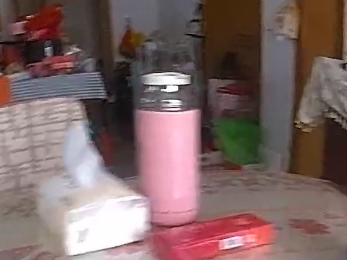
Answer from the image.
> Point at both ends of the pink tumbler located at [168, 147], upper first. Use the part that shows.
[166, 70] and [169, 225]
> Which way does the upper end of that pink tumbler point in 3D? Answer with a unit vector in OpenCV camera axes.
x=0.00, y=-0.99, z=-0.10
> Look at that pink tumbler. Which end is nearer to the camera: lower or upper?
The upper end.
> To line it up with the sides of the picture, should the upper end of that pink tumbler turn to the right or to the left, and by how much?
Turn it 1° to the right.
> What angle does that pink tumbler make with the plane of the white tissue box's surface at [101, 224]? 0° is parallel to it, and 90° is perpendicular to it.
1°.
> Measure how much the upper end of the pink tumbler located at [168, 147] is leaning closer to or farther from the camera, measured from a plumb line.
5° farther from the camera.
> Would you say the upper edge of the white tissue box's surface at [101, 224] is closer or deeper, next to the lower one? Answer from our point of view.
Closer.
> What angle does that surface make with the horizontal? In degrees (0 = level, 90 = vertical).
87°.
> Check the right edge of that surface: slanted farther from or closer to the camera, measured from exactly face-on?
Farther from the camera.
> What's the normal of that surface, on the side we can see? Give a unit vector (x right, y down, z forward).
x=0.43, y=0.11, z=-0.89
